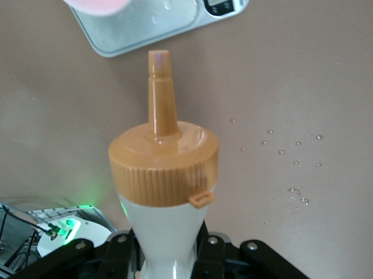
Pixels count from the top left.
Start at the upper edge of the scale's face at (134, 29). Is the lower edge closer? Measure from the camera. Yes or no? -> No
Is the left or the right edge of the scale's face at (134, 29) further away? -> Left
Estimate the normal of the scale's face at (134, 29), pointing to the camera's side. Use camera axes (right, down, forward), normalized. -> x=-0.09, y=0.64, z=-0.77
